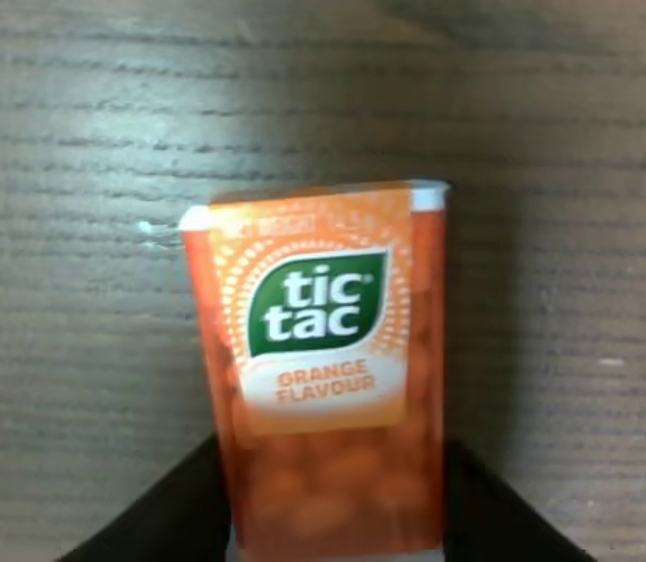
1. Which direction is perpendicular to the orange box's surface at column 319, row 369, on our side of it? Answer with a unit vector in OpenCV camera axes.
(0.01, 0.21, -0.98)
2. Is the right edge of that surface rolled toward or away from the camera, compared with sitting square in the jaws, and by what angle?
5 degrees away from the camera
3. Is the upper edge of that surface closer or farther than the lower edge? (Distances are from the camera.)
Closer
